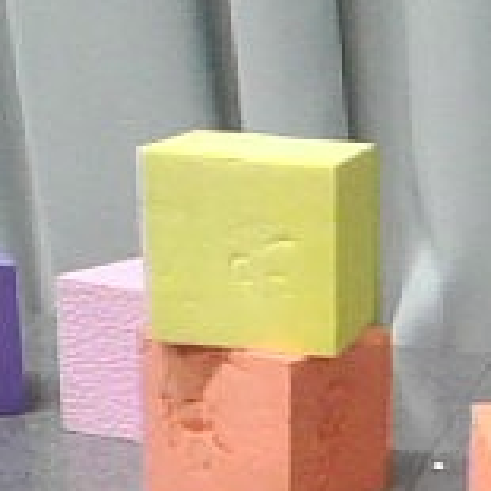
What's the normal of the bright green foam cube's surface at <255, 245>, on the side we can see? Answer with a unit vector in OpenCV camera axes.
[-0.28, 0.18, -0.94]
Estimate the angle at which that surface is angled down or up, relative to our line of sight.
Down by 11°
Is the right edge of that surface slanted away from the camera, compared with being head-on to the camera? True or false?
False
